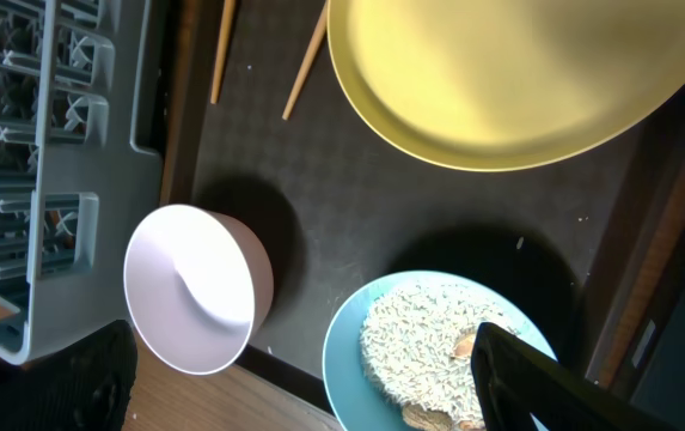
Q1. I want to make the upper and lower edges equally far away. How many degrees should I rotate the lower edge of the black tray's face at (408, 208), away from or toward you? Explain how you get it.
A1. Normal (right, down, forward): (-0.35, 0.08, -0.93)
Result: turn it 4 degrees toward me

